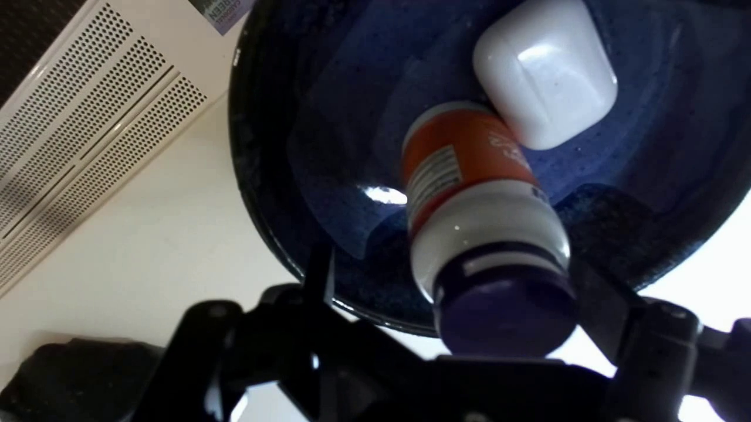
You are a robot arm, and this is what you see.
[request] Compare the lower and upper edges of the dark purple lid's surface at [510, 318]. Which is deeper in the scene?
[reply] Lower.
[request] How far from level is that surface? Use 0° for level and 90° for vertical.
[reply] 7 degrees.
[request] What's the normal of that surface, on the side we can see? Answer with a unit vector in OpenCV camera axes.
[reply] x=-0.04, y=0.48, z=-0.88
